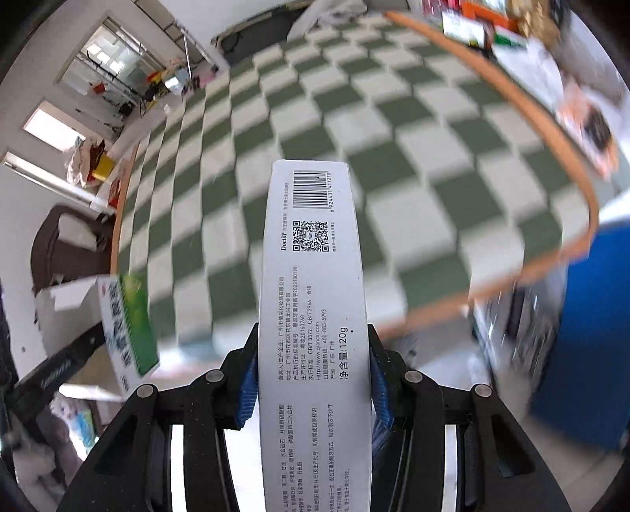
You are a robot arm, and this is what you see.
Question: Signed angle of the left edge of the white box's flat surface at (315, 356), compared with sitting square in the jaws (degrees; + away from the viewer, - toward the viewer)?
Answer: -3

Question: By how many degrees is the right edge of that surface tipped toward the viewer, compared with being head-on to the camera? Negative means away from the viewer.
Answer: -3

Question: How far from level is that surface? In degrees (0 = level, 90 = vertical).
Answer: 24°

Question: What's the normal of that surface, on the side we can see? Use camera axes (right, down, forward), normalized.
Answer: x=0.05, y=-0.44, z=-0.89

